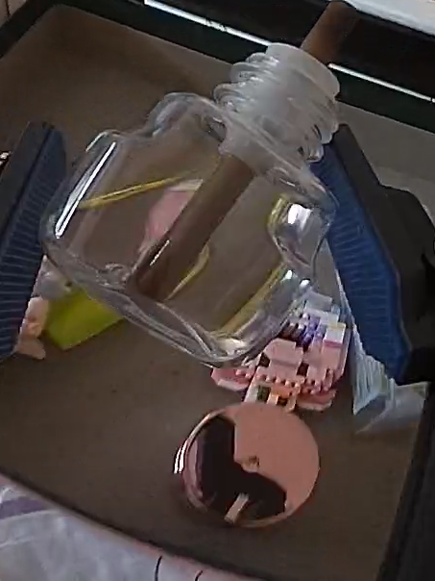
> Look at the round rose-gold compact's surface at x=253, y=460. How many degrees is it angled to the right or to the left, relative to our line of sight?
9° right
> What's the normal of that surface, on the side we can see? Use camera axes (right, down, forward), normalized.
x=0.11, y=-0.38, z=-0.92
